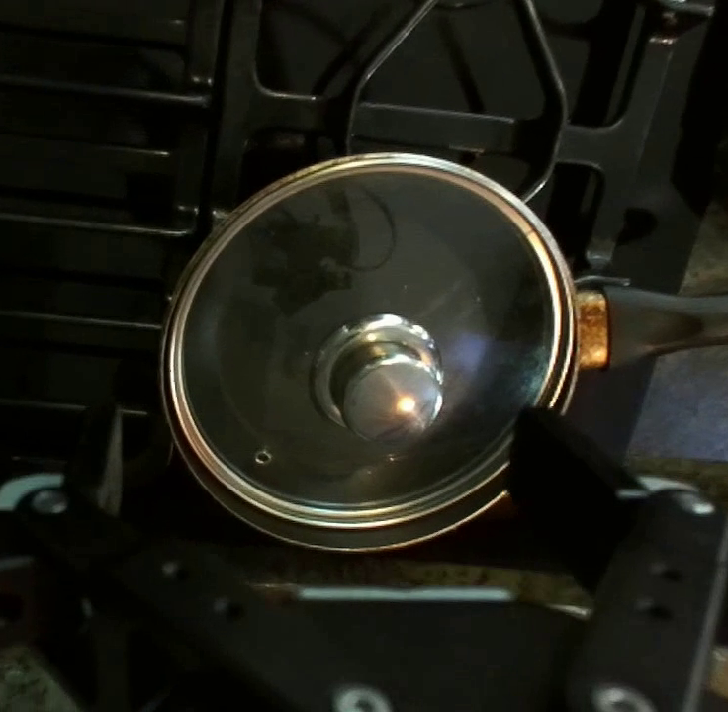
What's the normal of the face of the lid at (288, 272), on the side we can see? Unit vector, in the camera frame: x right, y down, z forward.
(0.18, 0.39, -0.90)
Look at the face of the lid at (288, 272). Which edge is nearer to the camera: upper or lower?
Upper.
